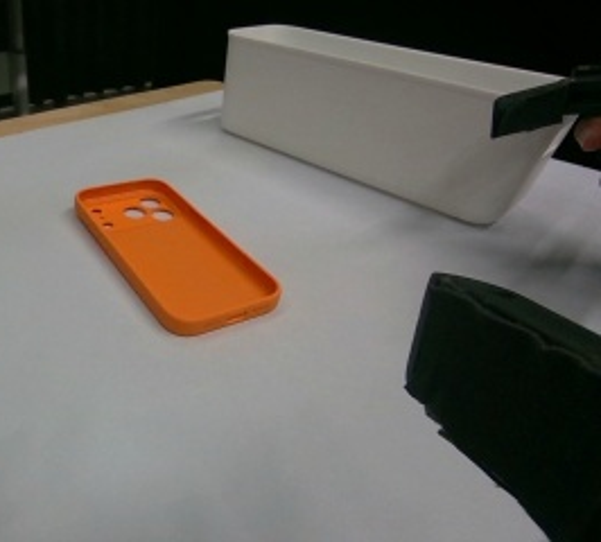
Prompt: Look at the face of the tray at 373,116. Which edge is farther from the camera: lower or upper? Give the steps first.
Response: Normal (right, down, forward): x=-0.51, y=0.39, z=-0.76
Result: lower

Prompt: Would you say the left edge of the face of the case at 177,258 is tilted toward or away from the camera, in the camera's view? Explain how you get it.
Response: Normal (right, down, forward): x=0.27, y=-0.80, z=-0.53
Result: toward

